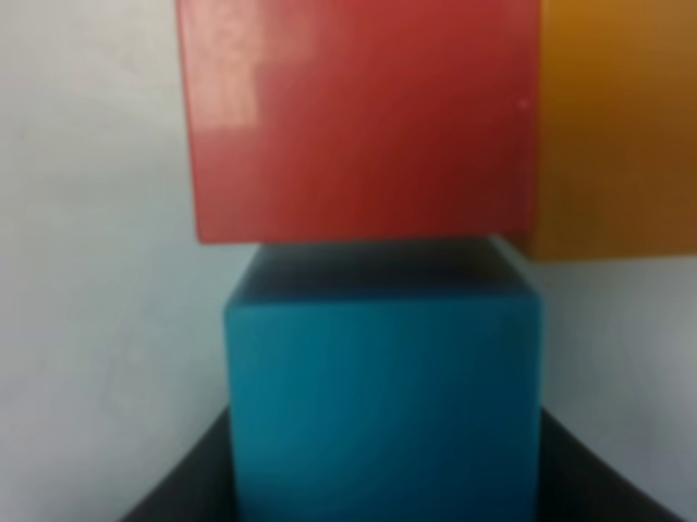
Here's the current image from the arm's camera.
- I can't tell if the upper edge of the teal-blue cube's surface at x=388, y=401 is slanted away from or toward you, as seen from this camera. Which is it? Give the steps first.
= Normal (right, down, forward): [0.00, 0.24, -0.97]
Result: toward
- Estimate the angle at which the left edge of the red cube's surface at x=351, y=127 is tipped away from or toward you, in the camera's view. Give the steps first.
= Normal (right, down, forward): [0.03, 0.21, -0.98]
Result: toward by 2 degrees
